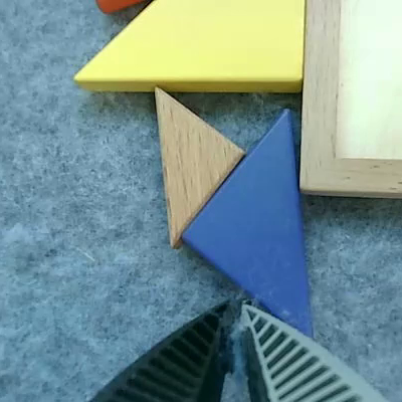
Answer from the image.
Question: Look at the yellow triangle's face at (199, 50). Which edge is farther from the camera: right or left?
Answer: left

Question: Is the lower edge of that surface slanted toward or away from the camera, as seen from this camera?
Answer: toward

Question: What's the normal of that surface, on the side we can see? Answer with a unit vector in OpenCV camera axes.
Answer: x=-0.23, y=-0.17, z=-0.96

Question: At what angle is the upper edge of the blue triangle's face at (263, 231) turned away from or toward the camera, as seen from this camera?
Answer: 7° away

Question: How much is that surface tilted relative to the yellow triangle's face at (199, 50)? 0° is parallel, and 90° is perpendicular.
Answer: 2°

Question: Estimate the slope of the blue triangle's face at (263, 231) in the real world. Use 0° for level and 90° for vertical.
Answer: 2°

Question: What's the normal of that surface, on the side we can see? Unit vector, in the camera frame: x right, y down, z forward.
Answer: x=-0.20, y=-0.18, z=-0.96

